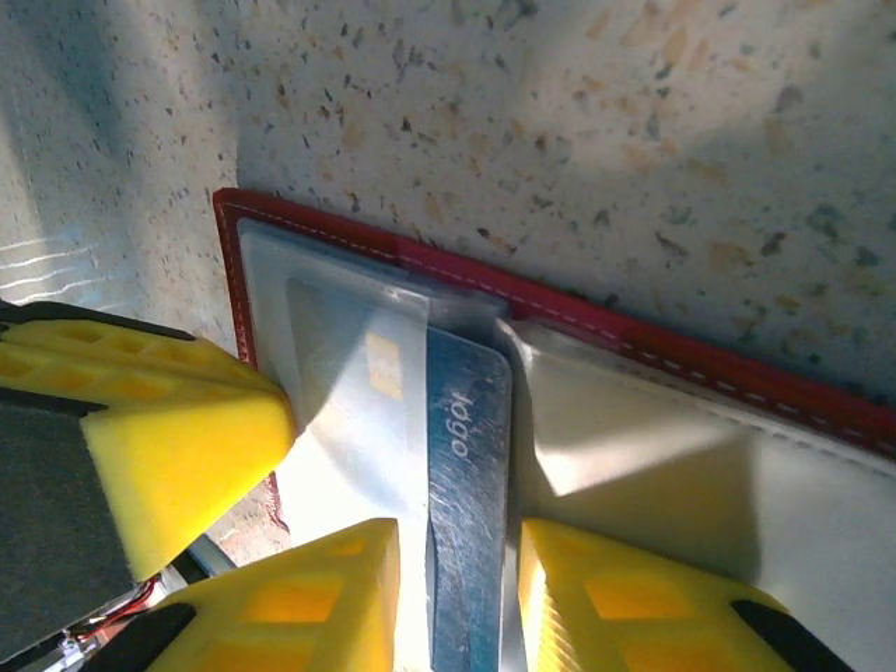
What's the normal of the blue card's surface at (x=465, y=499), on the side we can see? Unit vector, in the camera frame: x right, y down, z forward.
x=-0.60, y=0.35, z=-0.72
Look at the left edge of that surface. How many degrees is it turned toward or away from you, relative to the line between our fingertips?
away by 36 deg
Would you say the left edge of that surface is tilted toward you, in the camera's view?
no
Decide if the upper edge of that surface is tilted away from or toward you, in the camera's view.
toward
